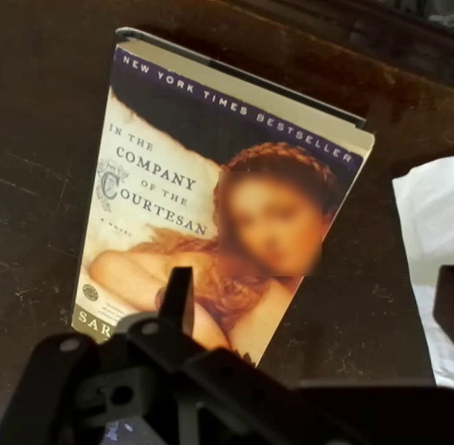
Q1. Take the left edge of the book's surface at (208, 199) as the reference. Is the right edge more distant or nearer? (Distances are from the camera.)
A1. Nearer

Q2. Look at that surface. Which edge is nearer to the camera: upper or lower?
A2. Upper

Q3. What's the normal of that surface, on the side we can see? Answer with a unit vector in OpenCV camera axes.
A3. [-0.35, 0.45, -0.82]

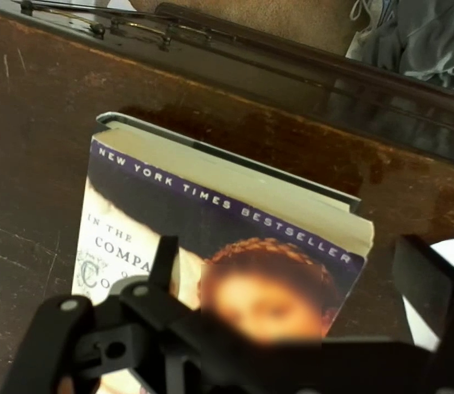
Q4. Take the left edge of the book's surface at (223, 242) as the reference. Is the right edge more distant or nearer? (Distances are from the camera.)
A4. Nearer

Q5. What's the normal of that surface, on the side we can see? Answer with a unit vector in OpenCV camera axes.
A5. [-0.34, 0.31, -0.89]

